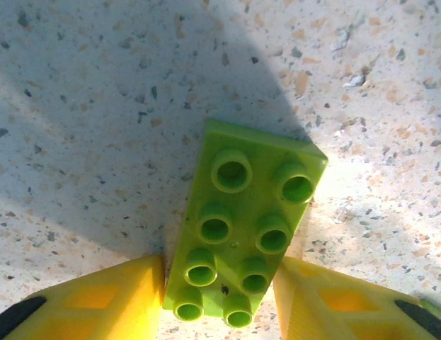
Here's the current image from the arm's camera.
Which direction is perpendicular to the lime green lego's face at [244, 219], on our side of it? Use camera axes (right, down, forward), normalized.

[0.01, 0.45, -0.89]

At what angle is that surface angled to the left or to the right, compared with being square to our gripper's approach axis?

0 degrees.

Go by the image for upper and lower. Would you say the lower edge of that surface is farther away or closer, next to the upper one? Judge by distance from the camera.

Farther away.

